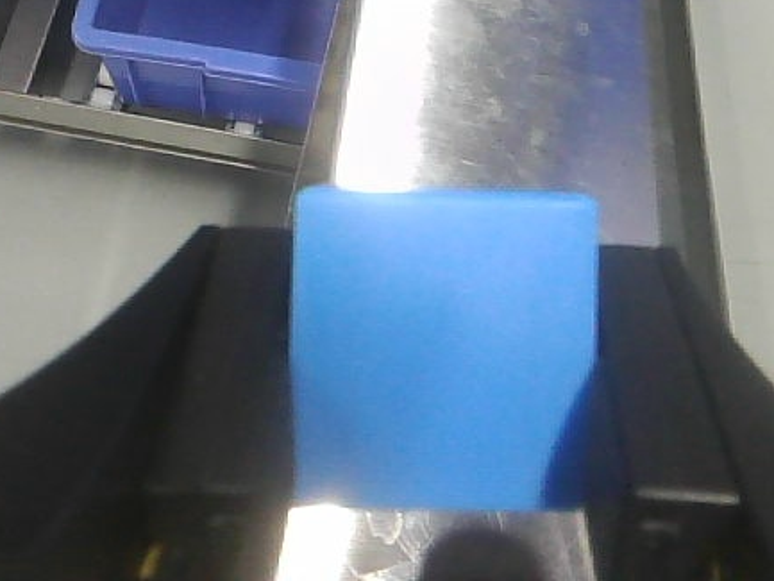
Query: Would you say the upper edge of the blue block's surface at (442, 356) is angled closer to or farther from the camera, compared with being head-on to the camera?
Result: closer to the camera
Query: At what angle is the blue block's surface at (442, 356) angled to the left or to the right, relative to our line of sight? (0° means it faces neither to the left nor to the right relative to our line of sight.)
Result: to the right by 7 deg
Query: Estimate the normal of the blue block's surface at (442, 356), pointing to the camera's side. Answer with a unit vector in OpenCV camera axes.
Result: (0.05, 0.17, -0.98)
